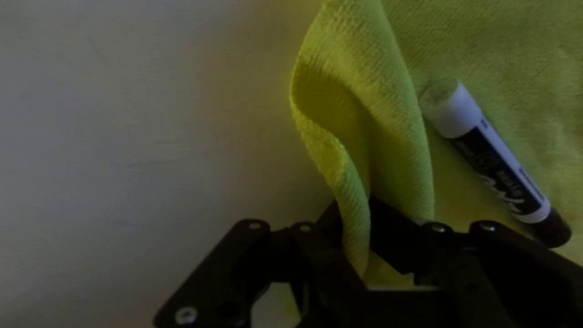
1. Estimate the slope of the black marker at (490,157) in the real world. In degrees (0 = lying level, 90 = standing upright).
0 degrees
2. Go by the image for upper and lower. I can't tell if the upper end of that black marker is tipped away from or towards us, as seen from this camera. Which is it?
Towards
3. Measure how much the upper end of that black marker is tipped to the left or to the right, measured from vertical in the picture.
Left by 39 degrees
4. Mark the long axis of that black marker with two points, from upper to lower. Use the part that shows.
(431,83) and (560,245)
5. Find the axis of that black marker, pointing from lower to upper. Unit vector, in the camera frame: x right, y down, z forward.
x=-0.71, y=-0.60, z=-0.37
